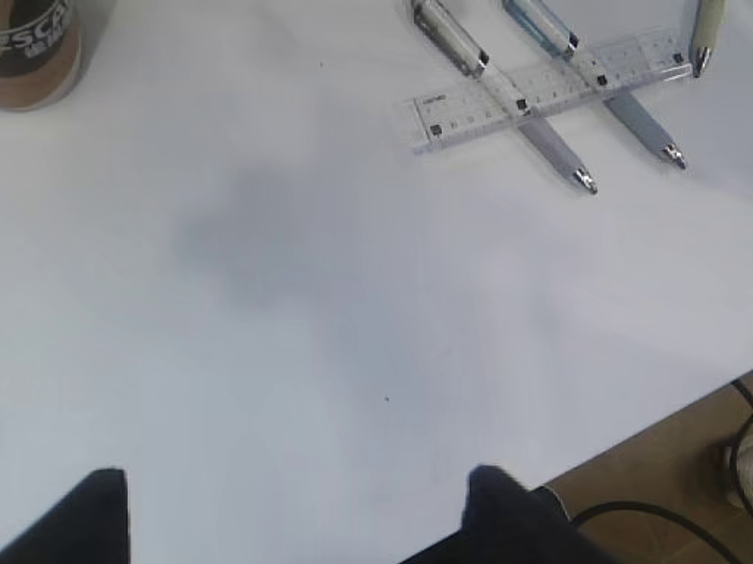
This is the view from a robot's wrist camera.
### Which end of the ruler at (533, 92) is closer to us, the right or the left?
the left end

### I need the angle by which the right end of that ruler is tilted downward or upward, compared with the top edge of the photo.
17° upward

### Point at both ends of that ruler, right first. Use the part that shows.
(688, 46) and (399, 132)

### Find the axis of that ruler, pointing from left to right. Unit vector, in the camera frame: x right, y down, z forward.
[0.88, -0.30, 0.36]

